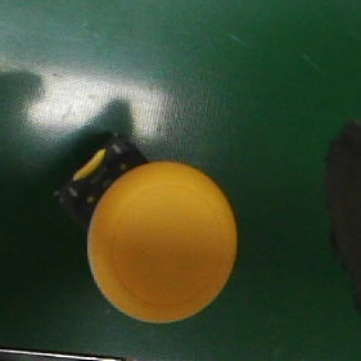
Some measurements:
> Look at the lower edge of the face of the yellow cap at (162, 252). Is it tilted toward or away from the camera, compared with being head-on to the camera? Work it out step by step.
Normal (right, down, forward): (0.21, 0.07, -0.98)
Result: Away
